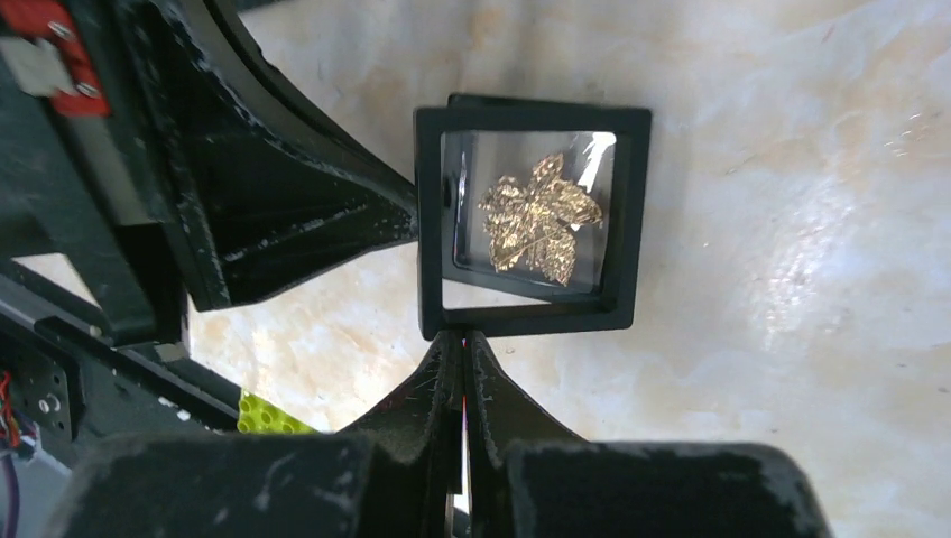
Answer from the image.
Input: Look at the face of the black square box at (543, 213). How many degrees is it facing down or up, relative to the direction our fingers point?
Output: Up by 35°.
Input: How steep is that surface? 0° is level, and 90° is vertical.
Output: 2°.
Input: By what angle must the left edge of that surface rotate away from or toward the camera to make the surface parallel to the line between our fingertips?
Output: Turn it toward the camera by 23°.
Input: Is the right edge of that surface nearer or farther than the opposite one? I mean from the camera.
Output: Nearer.
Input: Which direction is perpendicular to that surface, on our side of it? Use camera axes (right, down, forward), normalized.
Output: x=-0.39, y=0.23, z=-0.89
